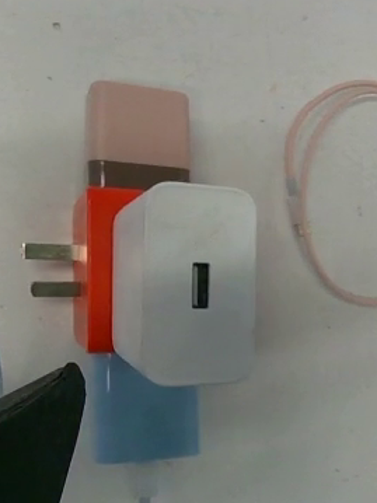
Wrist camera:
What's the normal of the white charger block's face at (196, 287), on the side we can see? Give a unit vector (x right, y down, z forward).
(0.23, -0.07, -0.97)
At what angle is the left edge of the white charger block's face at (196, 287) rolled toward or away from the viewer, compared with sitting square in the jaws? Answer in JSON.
{"direction": "toward", "degrees": 22}
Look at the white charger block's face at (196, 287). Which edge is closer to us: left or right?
Left
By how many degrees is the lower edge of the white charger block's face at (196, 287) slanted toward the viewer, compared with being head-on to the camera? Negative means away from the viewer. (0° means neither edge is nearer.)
0
